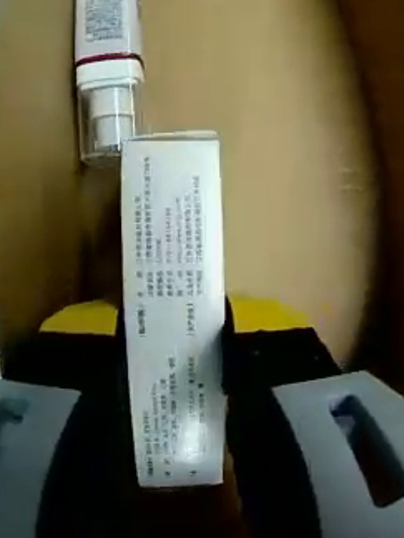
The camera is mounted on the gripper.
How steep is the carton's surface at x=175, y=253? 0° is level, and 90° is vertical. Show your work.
Normal (right, down, forward): [0.12, 0.14, -0.98]
Up: [0.07, 0.14, -0.99]
Result: 3 deg
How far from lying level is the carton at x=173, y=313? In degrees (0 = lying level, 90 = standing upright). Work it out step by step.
Ends: lower x=184, y=488; upper x=164, y=133
Axis, upper to lower (right, down, forward): [0.06, 0.99, 0.09]
Up: [0.07, 0.14, -0.99]
Result: 4 deg
